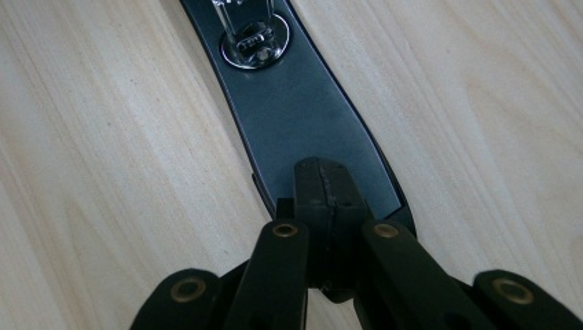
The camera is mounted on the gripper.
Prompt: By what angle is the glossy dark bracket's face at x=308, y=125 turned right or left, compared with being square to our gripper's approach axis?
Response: 2° left

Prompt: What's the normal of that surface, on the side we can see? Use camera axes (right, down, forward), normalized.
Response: x=-0.03, y=-0.05, z=-1.00

